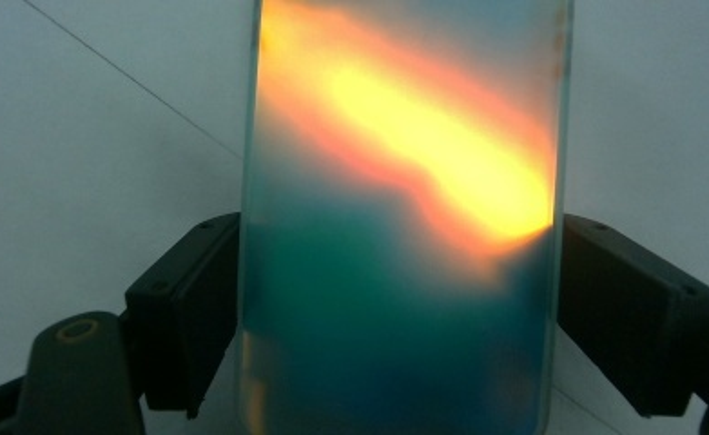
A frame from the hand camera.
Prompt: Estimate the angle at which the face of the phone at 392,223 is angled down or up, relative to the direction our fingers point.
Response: up by 19 degrees

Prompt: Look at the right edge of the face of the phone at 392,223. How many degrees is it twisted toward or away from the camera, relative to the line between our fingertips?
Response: toward by 3 degrees

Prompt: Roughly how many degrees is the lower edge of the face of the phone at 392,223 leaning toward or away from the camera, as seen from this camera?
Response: 0 degrees

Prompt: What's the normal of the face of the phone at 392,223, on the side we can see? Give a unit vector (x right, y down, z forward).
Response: (-0.05, -0.02, -1.00)

